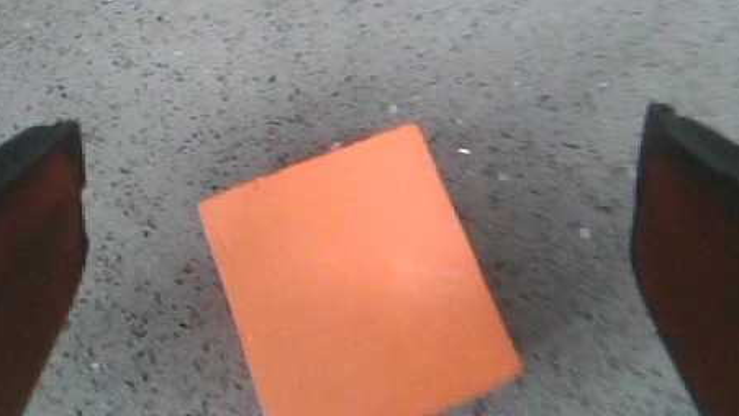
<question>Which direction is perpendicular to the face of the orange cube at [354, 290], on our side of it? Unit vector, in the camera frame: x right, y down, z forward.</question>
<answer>x=0.10, y=-0.28, z=-0.95</answer>
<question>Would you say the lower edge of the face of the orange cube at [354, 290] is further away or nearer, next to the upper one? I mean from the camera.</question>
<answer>Nearer</answer>
